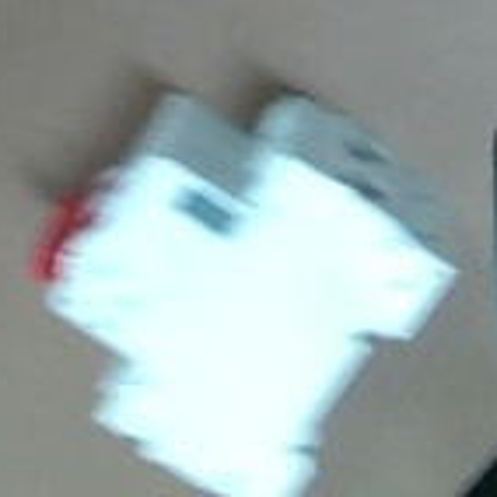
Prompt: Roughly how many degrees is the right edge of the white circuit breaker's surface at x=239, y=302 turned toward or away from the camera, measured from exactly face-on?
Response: toward by 7 degrees

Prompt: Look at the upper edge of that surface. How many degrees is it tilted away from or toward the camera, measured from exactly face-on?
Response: toward by 30 degrees

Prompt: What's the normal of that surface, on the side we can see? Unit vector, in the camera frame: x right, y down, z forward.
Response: (-0.10, 0.47, -0.88)

